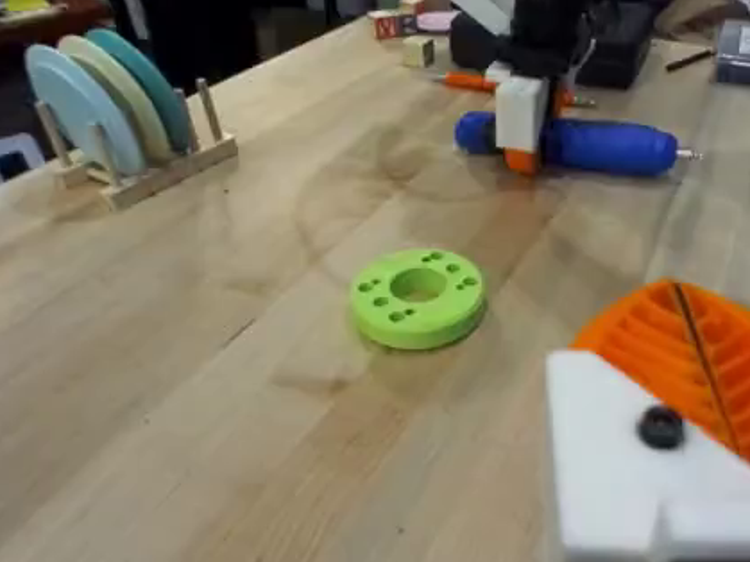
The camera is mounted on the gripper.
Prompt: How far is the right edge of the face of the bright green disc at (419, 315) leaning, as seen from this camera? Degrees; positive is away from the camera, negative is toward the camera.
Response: -6

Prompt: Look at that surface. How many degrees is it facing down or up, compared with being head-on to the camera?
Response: Up by 49°.

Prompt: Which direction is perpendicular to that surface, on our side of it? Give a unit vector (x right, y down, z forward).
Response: [-0.11, -0.78, -0.61]

